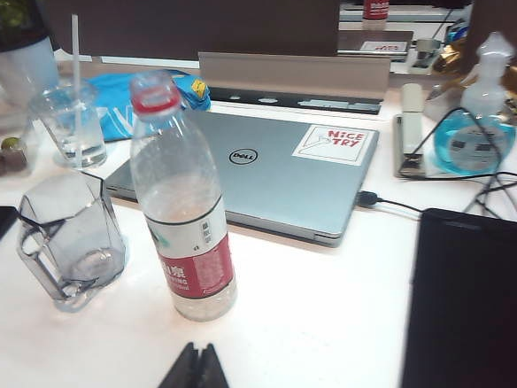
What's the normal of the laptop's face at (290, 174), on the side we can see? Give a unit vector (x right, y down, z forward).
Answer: x=-0.09, y=-0.79, z=-0.61
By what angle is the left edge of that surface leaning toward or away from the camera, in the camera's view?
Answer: 4 degrees away
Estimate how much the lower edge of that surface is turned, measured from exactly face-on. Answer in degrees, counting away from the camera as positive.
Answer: -55
